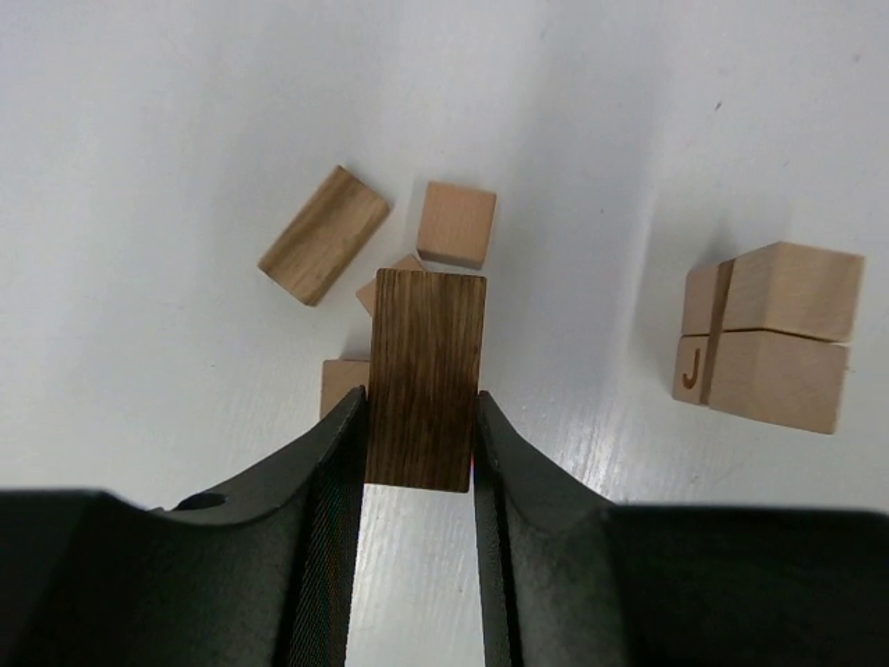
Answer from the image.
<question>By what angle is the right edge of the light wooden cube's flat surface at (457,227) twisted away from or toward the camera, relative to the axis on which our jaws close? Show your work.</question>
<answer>Normal (right, down, forward): [-0.02, -0.02, -1.00]
Line between the fingertips: [1.00, 0.01, 0.00]
Result: 1 deg toward</answer>
